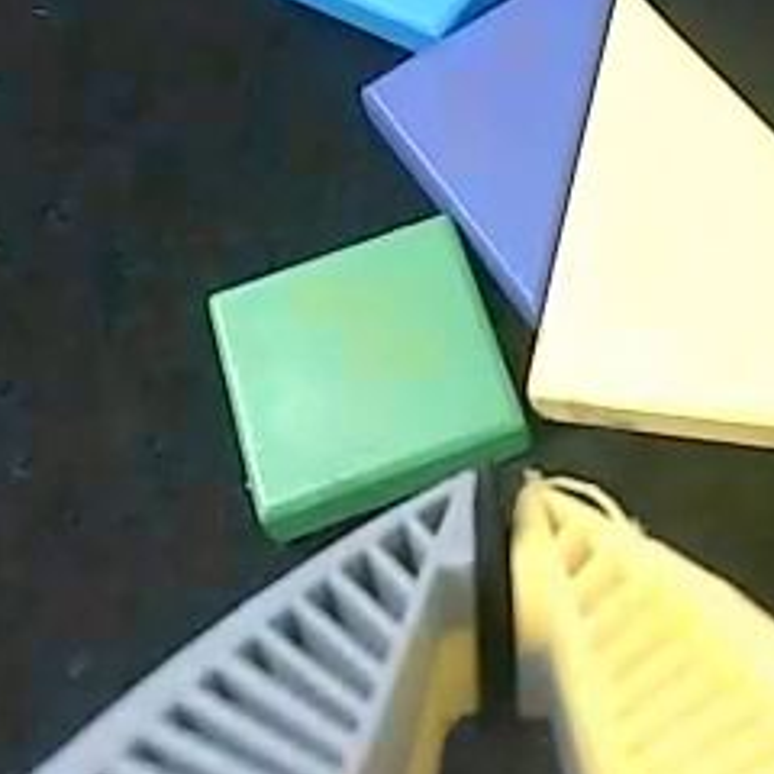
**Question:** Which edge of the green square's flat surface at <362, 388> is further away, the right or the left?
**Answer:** Left

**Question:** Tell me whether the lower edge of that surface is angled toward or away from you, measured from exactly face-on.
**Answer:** Toward

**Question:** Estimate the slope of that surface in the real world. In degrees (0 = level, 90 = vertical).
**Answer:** 0°

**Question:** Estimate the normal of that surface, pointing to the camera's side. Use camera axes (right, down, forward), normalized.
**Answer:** (-0.29, -0.41, -0.86)

